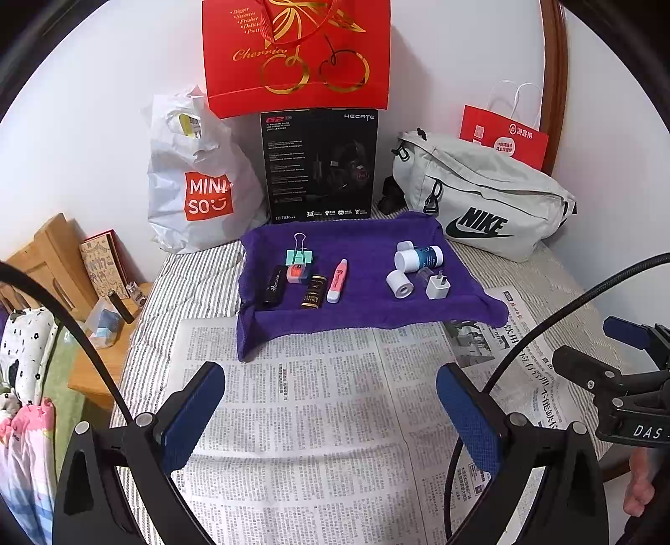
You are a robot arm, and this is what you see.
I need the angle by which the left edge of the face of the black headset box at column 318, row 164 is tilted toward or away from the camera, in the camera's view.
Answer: 6 degrees toward the camera
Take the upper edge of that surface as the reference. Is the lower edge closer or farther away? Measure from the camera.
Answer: Farther away
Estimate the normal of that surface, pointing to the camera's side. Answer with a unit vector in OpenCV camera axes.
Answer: (0.15, 0.65, -0.75)
